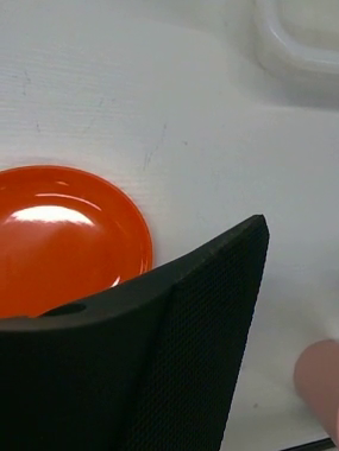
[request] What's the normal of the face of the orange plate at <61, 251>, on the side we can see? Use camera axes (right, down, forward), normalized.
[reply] [0.09, 0.00, -1.00]
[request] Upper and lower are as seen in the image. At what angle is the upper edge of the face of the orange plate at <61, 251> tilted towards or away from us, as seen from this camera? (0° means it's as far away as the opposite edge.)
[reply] 2° towards
